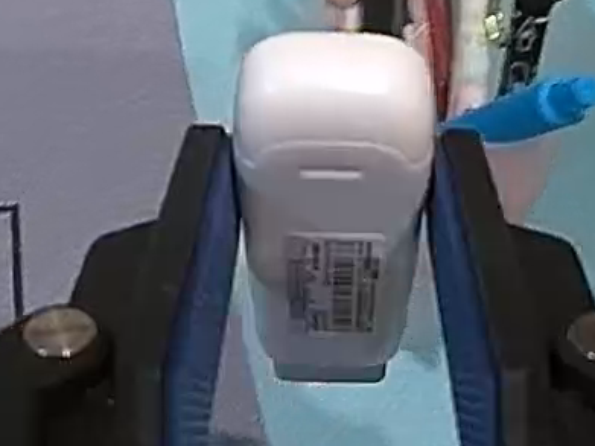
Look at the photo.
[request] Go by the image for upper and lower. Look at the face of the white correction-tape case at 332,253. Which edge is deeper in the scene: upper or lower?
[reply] Lower
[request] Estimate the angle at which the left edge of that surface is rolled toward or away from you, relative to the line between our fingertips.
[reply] Away by 1 degree
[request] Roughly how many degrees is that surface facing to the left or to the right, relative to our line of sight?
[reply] Left by 1 degree
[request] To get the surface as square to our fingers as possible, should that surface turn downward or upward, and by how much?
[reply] Turn it up by 15 degrees
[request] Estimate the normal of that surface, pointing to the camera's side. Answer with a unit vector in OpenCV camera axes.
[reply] [-0.04, 0.76, -0.65]
